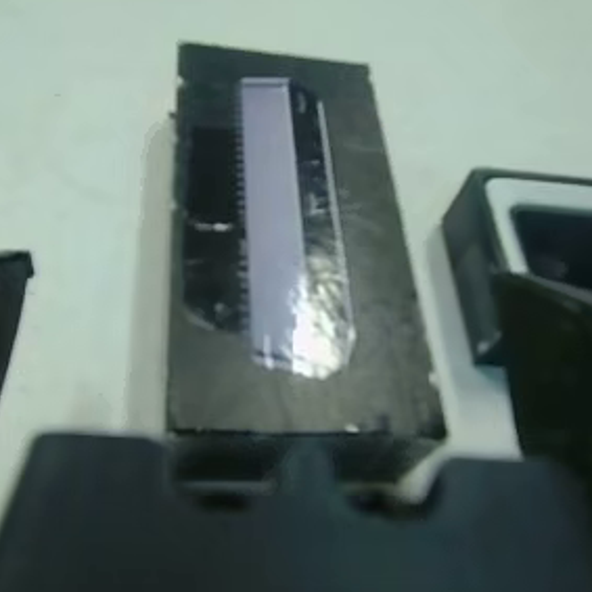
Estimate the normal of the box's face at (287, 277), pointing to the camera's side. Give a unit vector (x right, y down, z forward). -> (0.18, -0.53, -0.83)
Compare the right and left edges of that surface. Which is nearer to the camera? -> Left
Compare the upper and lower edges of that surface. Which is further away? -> Upper
